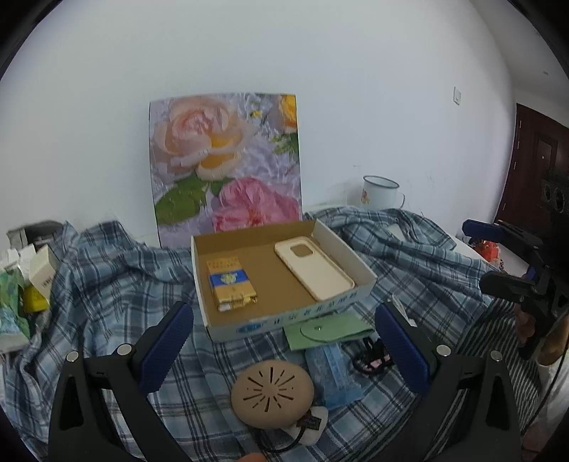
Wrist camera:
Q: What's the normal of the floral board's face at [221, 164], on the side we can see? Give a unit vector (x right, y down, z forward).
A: (0.36, 0.20, -0.91)
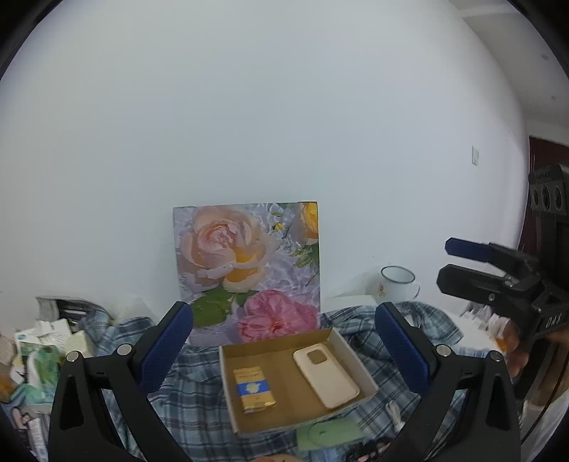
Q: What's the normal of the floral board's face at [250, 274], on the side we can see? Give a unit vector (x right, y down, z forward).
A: (0.26, 0.01, -0.97)
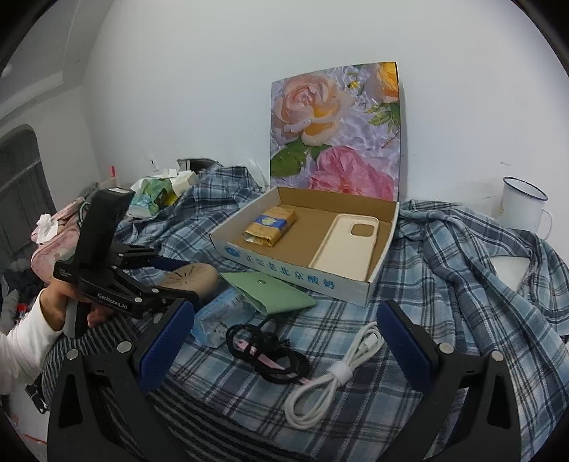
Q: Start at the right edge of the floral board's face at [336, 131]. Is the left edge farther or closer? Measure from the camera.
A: Farther.
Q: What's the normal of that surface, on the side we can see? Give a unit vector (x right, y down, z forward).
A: (-0.61, 0.21, -0.76)
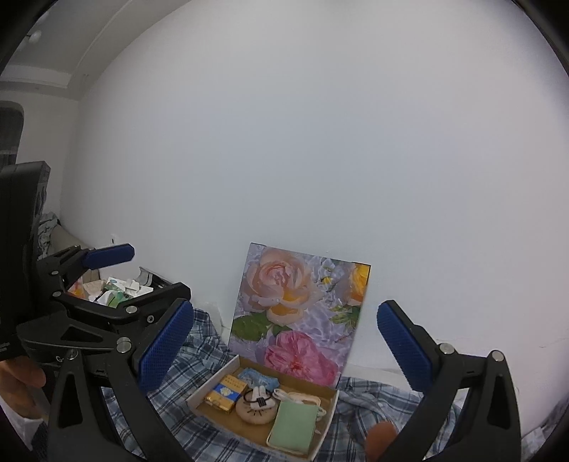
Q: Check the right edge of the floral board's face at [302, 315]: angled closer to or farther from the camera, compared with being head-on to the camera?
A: Closer.
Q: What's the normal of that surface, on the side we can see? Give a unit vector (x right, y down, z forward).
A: (-0.36, -0.25, -0.90)
